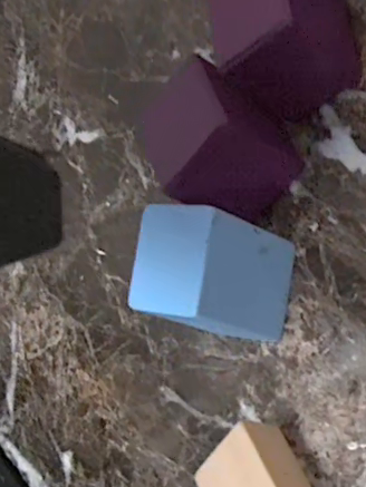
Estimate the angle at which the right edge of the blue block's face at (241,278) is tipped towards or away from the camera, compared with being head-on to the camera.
39° away from the camera.
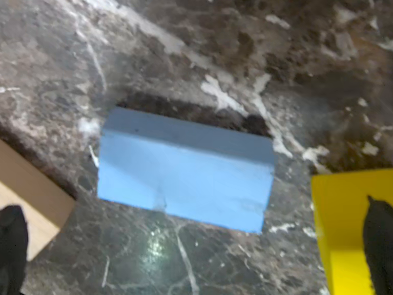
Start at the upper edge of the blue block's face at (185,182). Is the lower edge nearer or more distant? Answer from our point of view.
More distant.
